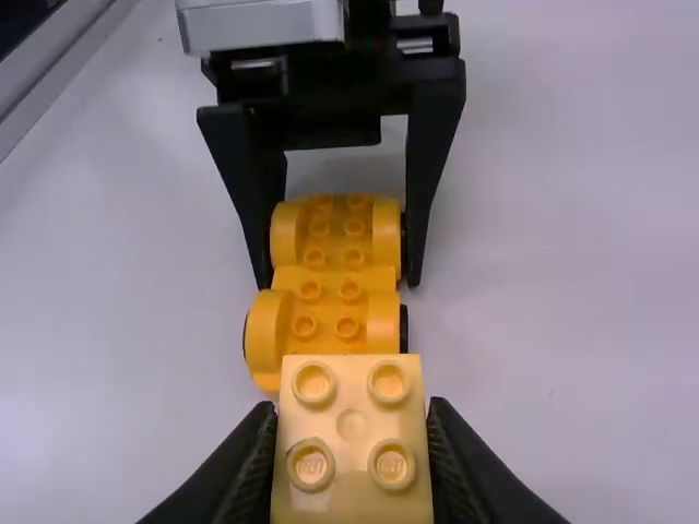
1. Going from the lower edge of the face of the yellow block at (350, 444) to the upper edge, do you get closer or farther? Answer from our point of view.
farther
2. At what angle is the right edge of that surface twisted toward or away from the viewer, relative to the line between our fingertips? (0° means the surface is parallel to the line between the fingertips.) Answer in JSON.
{"direction": "none", "degrees": 0}
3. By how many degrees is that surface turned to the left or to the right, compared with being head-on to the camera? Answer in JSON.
{"direction": "left", "degrees": 1}
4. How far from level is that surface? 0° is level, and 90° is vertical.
7 degrees
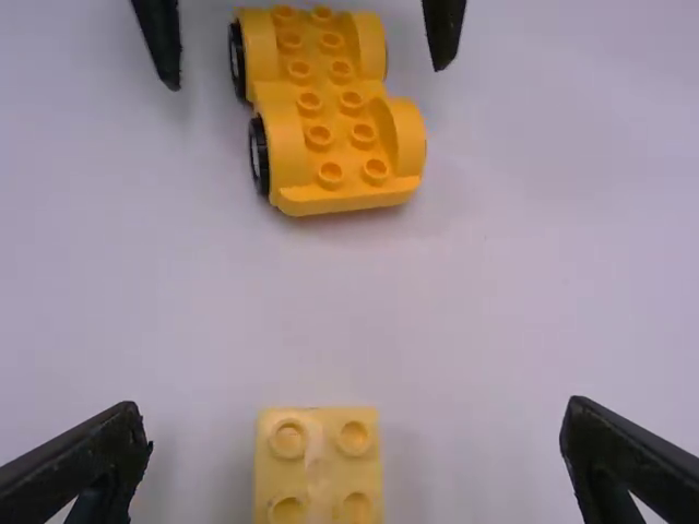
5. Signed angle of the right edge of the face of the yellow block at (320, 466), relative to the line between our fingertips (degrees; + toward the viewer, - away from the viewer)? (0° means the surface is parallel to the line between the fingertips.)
-13
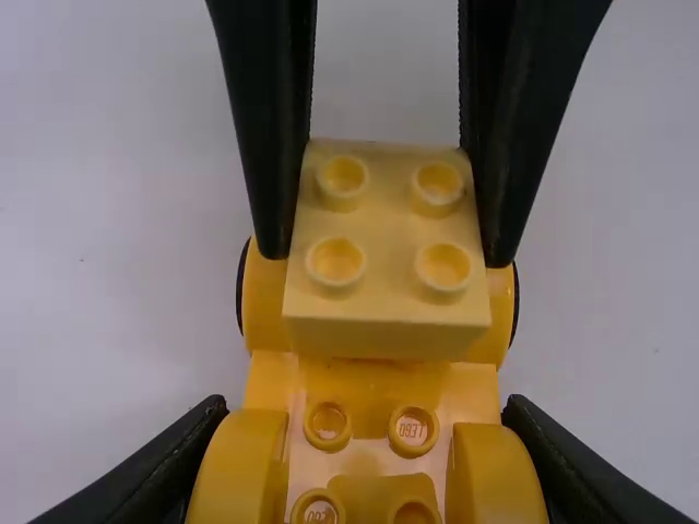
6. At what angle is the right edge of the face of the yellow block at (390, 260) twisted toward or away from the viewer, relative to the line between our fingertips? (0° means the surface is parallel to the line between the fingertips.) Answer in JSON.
{"direction": "away", "degrees": 2}
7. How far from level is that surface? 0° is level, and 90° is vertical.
5 degrees
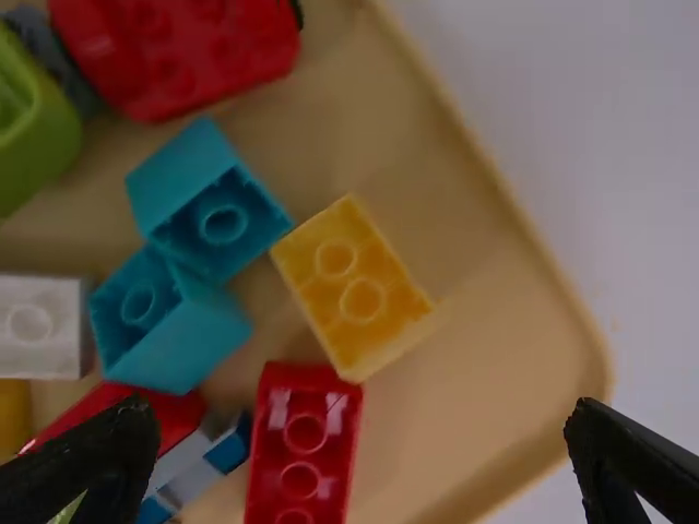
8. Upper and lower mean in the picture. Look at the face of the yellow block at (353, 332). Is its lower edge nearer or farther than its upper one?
nearer
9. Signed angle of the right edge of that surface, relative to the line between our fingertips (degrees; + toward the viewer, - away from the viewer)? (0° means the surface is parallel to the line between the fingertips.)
15
